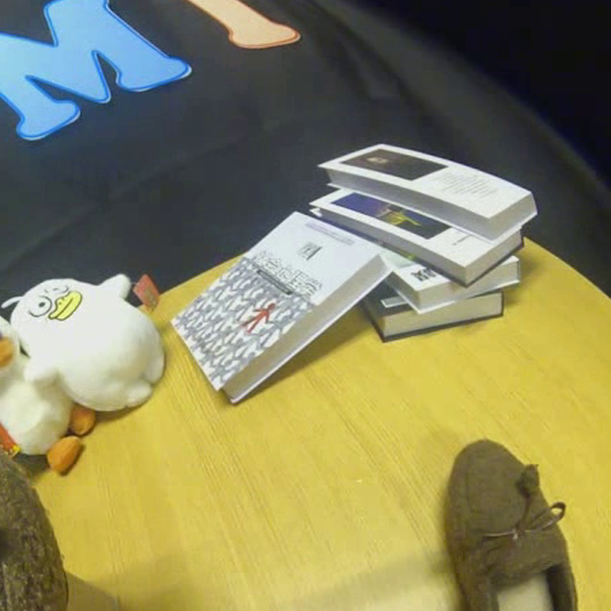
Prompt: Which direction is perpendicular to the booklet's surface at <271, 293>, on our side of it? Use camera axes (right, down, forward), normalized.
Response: x=-0.47, y=-0.62, z=-0.64

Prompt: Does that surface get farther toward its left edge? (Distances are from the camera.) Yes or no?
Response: yes

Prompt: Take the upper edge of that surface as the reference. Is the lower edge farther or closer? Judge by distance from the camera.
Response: closer

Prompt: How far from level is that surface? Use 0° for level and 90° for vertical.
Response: 16 degrees

